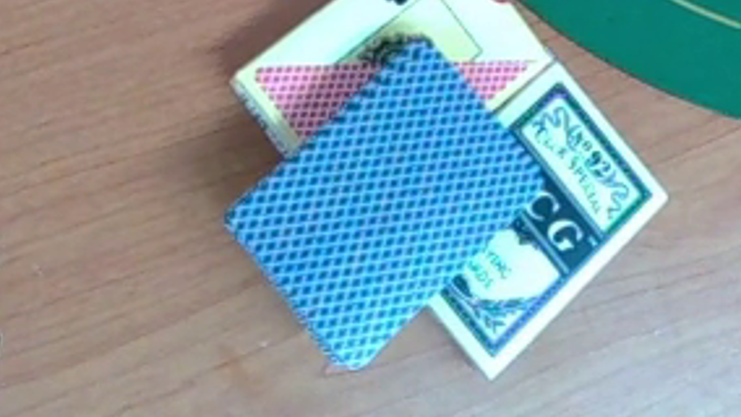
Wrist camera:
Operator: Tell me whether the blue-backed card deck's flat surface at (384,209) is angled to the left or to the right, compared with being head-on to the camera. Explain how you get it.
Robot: Normal (right, down, forward): x=0.18, y=0.10, z=-0.98
Result: right
